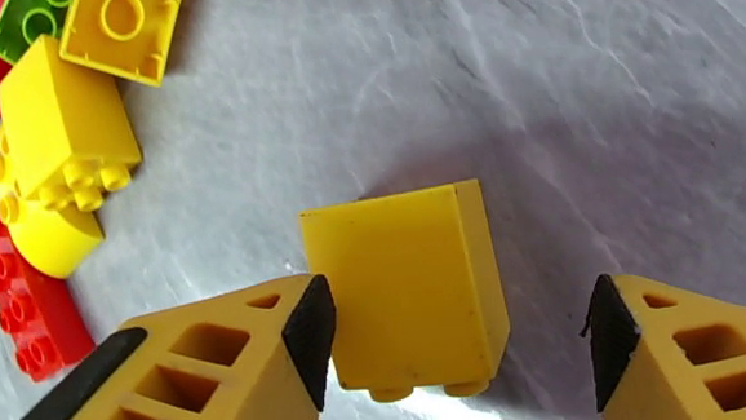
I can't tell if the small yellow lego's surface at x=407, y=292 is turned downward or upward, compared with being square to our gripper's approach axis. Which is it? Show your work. Normal (right, down, forward): [-0.28, 0.09, -0.96]
Fingers: [0.12, -0.72, 0.69]
Result: Up
